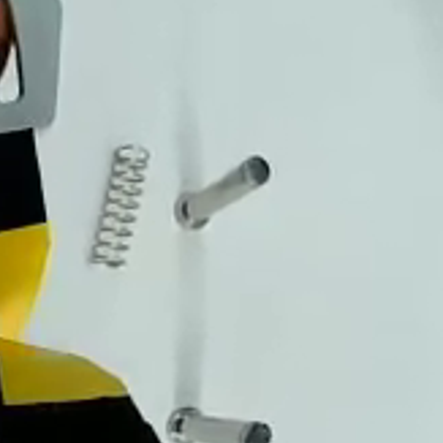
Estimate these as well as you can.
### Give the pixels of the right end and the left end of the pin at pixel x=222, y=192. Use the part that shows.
x=268, y=165 and x=176, y=219

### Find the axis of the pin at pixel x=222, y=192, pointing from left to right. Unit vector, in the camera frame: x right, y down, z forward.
x=0.48, y=-0.22, z=-0.85

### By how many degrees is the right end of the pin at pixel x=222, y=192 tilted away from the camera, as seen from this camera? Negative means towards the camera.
-57

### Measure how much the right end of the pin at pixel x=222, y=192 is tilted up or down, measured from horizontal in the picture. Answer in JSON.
{"direction": "up", "degrees": 31}

